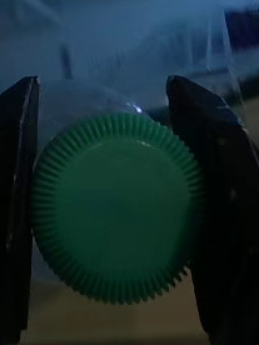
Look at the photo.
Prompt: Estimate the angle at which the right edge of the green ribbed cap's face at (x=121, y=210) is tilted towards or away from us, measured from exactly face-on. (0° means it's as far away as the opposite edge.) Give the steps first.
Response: Normal (right, down, forward): (0.05, 0.18, -0.98)
Result: 2 deg away.

